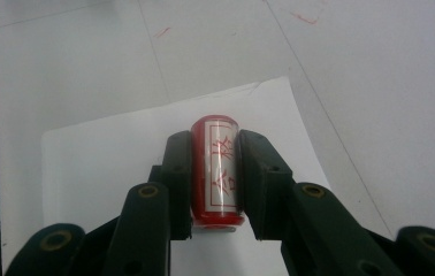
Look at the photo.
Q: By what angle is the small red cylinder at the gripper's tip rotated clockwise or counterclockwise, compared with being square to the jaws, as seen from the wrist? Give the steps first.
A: Ends: upper (213, 115); lower (216, 228)
Axis, lower to upper (right, down, forward): (-0.03, -0.92, 0.39)
Fingers: (-0.10, -0.30, 0.95)
Result: 0°
